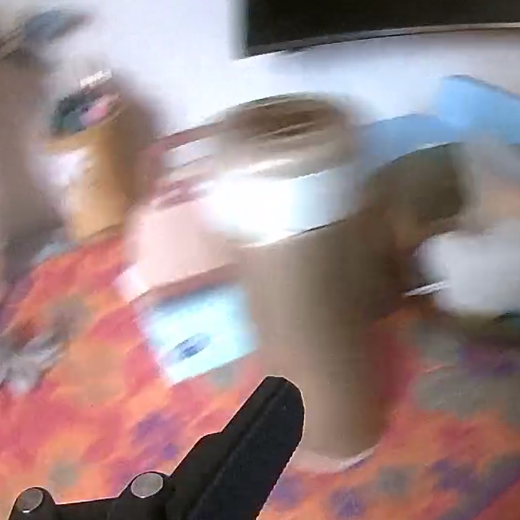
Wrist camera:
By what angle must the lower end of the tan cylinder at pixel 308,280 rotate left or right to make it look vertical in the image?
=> turn it left by 12°
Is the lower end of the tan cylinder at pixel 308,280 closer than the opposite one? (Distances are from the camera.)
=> no
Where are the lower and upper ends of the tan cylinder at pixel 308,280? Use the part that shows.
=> 354,458 and 280,97
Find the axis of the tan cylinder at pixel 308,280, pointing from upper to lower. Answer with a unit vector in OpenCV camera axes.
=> [0.21, 0.79, 0.58]
